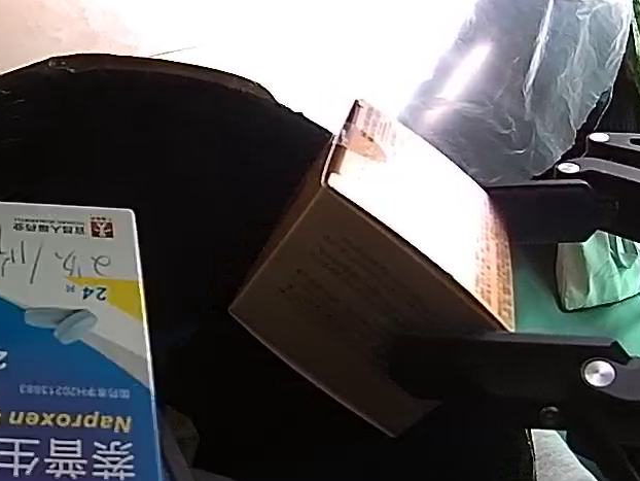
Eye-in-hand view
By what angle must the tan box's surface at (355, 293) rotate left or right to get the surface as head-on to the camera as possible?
turn it right by 11°
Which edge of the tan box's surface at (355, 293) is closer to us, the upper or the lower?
upper
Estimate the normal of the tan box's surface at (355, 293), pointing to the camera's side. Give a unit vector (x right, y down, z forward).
[-0.20, 0.48, -0.85]
